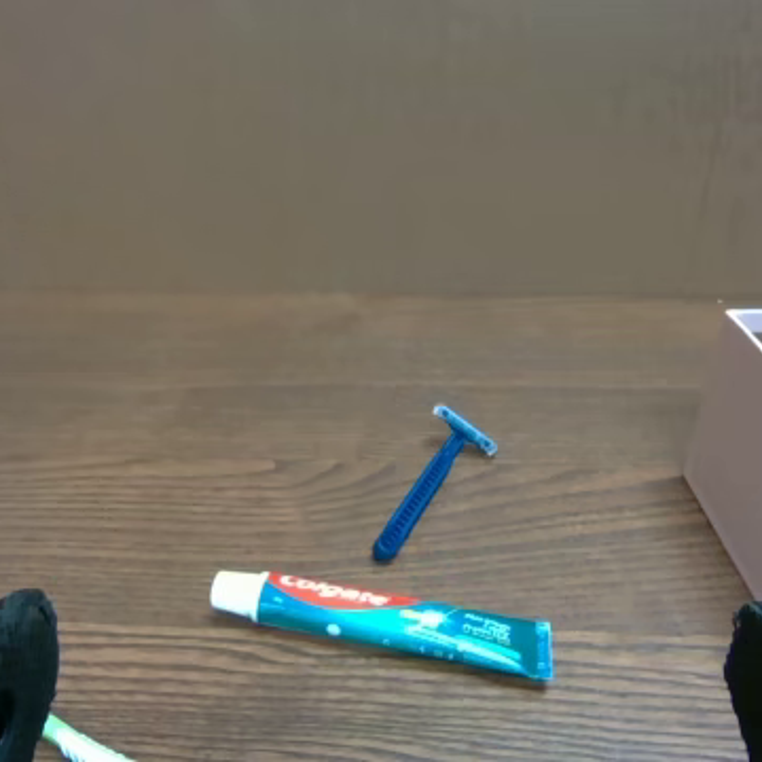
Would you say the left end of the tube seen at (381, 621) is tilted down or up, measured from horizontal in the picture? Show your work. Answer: Ends: left (212, 587); right (553, 654)
Result: up
